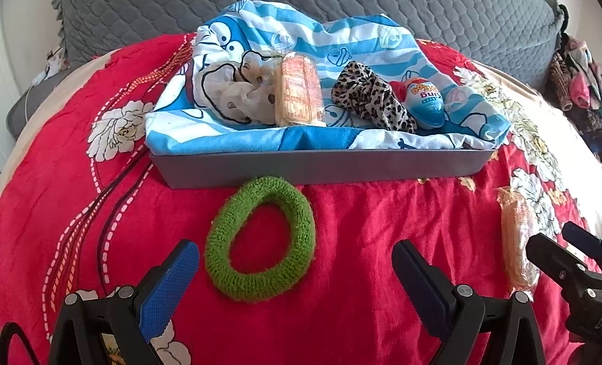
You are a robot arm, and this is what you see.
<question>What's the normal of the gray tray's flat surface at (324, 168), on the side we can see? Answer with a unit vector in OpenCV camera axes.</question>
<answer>x=0.09, y=0.79, z=-0.60</answer>
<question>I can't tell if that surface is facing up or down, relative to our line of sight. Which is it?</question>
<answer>down</answer>
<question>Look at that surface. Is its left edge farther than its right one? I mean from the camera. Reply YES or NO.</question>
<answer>NO</answer>
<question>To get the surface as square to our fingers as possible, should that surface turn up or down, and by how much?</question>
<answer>turn it 35° up</answer>
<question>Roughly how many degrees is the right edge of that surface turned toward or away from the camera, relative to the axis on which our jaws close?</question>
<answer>4° away from the camera</answer>
